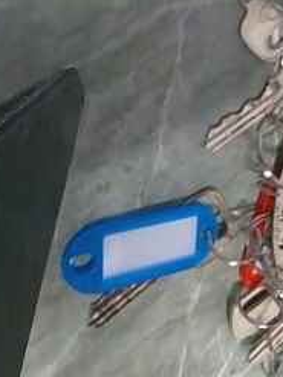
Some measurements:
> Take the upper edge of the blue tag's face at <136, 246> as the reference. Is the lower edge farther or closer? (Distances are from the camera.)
Farther
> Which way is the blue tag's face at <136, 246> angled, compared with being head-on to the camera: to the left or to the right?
Right
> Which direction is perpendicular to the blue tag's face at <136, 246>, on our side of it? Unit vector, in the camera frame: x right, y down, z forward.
x=0.39, y=0.45, z=-0.81
